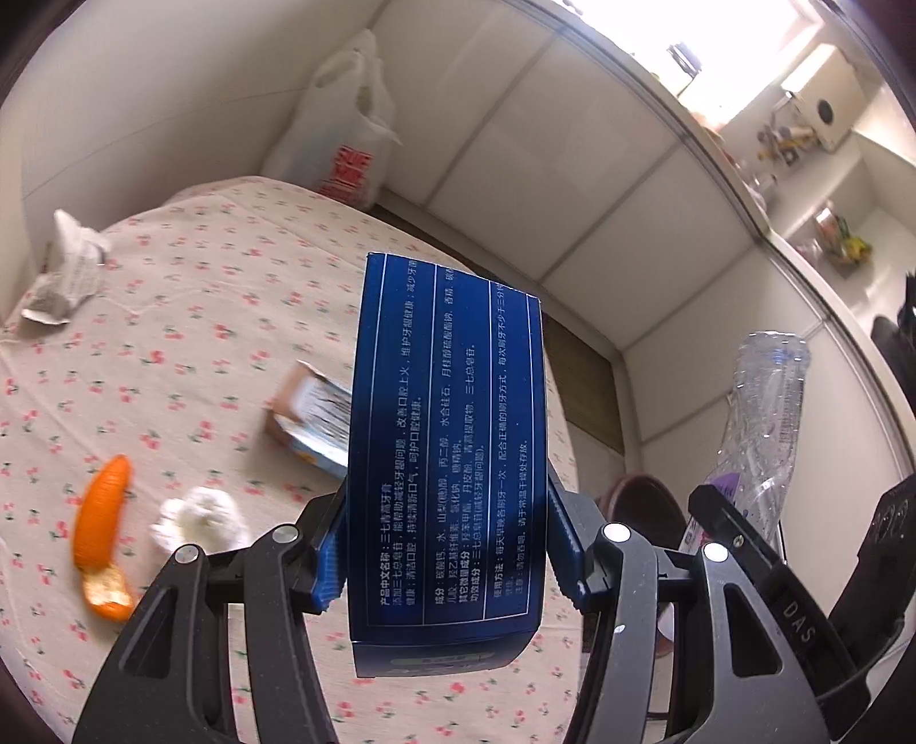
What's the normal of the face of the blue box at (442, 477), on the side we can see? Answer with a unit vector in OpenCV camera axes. x=0.27, y=-0.21, z=-0.94
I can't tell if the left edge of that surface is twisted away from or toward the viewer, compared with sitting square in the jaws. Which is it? toward
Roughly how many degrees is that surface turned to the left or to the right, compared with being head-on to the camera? right by 13 deg
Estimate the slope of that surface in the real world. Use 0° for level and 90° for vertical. 28 deg
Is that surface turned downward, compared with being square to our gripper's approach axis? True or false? false
